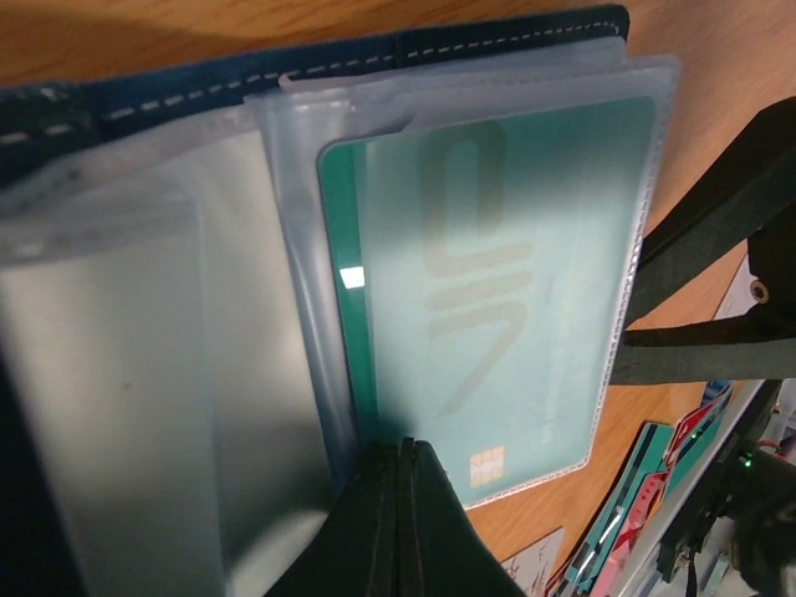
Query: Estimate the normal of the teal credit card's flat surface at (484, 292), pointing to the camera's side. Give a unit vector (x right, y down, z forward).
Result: [0.37, 0.44, -0.82]
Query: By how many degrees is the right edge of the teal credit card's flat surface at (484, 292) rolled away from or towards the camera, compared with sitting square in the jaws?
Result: 22 degrees away from the camera.
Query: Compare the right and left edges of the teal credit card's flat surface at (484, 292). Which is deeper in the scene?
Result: The right edge.
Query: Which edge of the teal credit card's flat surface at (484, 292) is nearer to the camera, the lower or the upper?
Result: The upper edge.
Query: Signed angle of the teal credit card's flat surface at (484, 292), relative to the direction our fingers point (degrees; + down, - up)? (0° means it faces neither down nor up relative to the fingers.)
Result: 2
